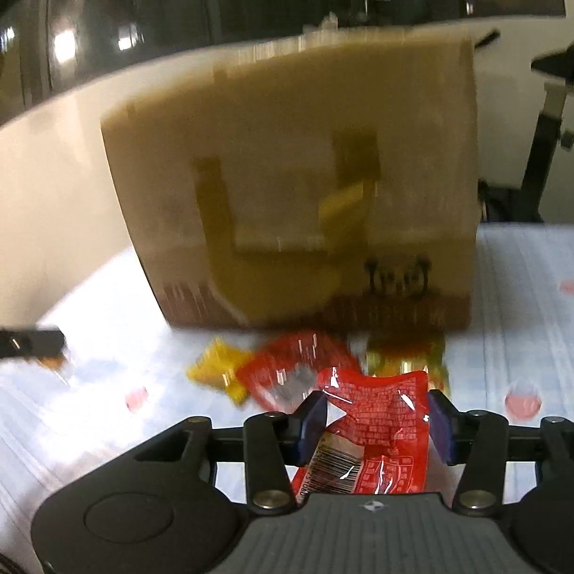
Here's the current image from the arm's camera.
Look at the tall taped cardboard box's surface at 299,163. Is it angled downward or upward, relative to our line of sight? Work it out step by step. Normal (right, down, forward): (-0.32, 0.53, -0.78)
Result: Down
